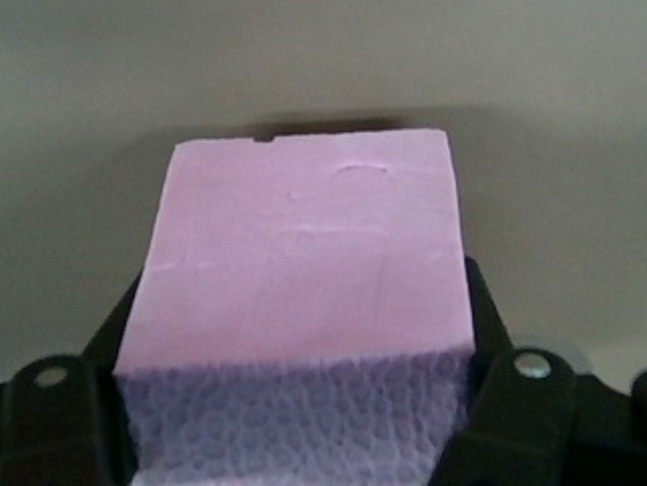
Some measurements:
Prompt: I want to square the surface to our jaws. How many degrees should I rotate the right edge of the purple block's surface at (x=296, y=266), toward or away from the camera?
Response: turn it 1 deg away from the camera

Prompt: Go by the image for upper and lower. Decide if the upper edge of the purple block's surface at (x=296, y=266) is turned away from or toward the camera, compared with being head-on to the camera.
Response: away

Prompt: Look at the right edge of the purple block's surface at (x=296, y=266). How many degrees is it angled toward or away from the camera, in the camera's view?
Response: 6 deg toward

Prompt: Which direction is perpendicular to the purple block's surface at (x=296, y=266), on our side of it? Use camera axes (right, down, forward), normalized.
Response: x=-0.05, y=-0.74, z=-0.67

